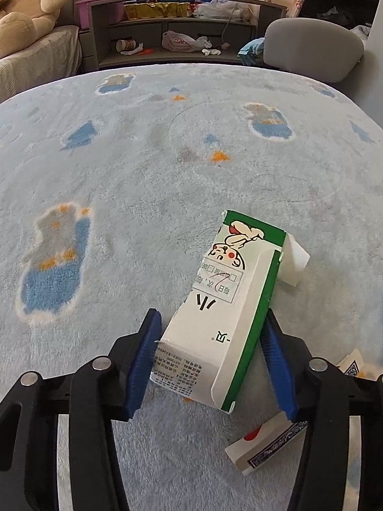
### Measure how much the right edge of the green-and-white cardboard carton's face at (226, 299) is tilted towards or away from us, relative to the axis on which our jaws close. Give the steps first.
Normal (right, down, forward): (-0.05, -0.56, -0.83)
Line between the fingertips: (1.00, 0.01, -0.06)
Result: 0 degrees

